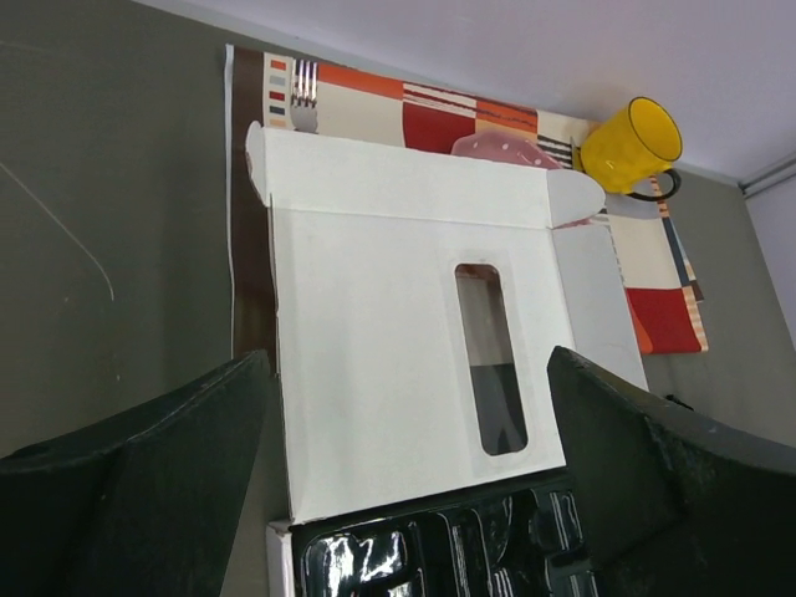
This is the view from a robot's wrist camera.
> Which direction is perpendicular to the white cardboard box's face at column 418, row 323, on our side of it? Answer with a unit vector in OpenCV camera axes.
x=0.43, y=-0.27, z=-0.86
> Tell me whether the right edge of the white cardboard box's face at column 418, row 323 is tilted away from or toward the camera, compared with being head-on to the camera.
Away
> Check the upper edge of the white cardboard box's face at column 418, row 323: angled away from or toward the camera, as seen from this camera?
Away
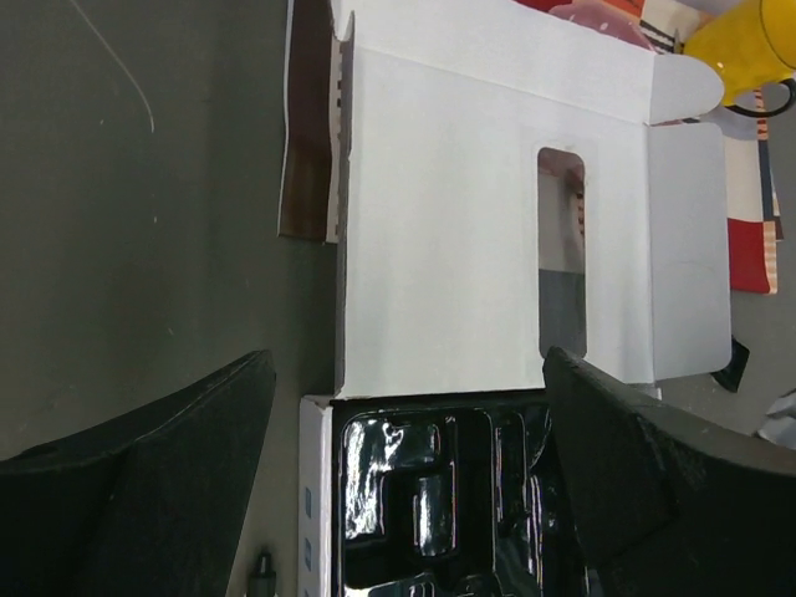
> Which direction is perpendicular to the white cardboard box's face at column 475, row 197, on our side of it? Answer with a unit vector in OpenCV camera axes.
x=0.42, y=-0.06, z=-0.91
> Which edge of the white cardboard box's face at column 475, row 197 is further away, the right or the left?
Right
